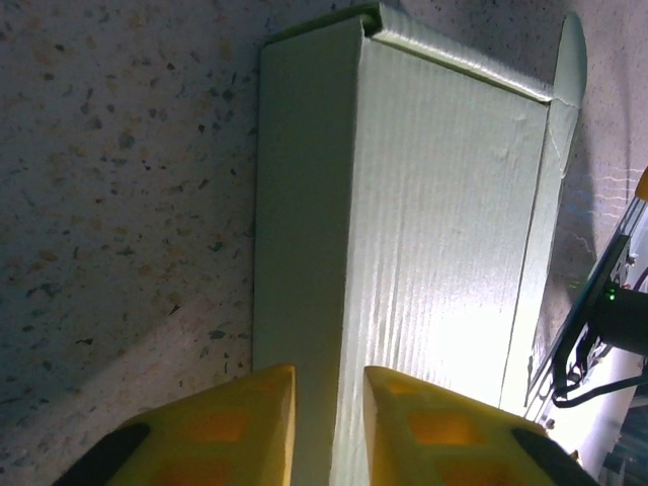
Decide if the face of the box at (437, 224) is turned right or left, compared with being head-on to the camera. right
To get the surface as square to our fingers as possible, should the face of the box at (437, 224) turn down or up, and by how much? turn it down by 11 degrees
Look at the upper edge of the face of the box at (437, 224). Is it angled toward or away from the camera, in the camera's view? toward
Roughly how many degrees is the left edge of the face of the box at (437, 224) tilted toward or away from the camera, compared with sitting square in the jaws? toward by 42 degrees
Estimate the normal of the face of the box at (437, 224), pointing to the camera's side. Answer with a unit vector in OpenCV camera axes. [0.65, 0.21, -0.73]
